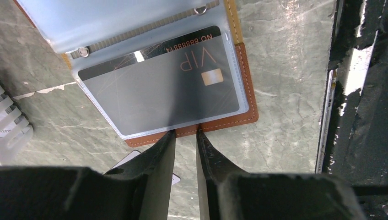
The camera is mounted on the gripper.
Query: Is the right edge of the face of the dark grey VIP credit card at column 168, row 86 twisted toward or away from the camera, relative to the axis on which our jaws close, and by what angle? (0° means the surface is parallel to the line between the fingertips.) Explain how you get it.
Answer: Normal (right, down, forward): [-0.07, 0.59, -0.81]
Line between the fingertips: [1.00, 0.01, 0.00]
Result: toward the camera by 4 degrees
